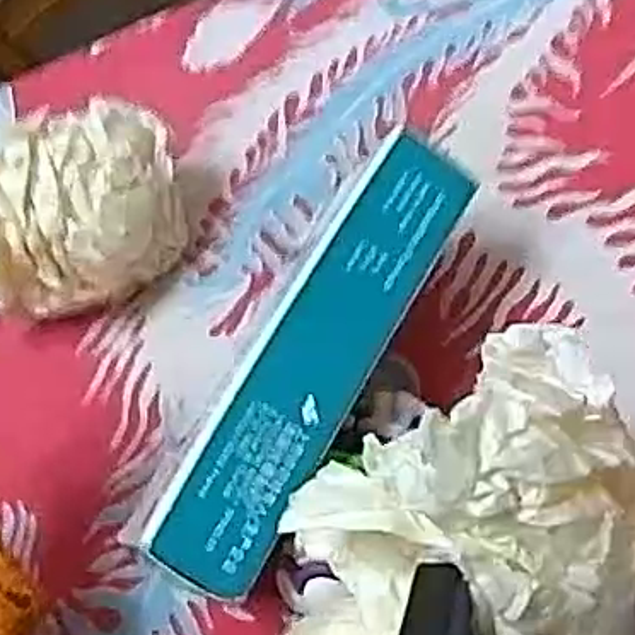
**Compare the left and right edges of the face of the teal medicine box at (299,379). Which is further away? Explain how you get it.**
Normal (right, down, forward): x=0.25, y=-0.19, z=-0.95
Result: the right edge

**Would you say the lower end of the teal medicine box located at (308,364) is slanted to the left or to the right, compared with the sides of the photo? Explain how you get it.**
Ends: lower (183,578); upper (440,153)
Result: to the left

